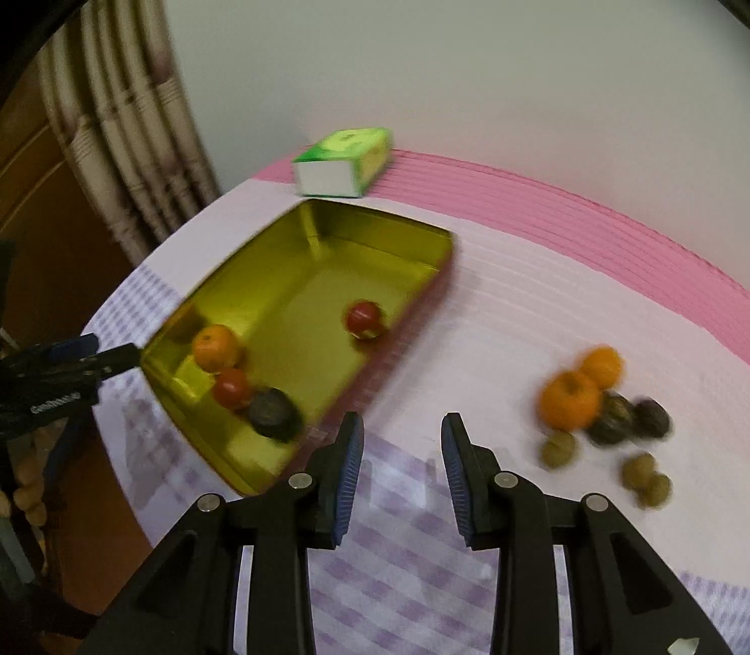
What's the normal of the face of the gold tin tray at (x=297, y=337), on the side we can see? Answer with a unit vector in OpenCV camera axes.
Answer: [-0.13, -0.60, -0.79]
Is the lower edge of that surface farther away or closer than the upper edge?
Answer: Closer
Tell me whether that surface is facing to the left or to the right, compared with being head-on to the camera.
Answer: Left
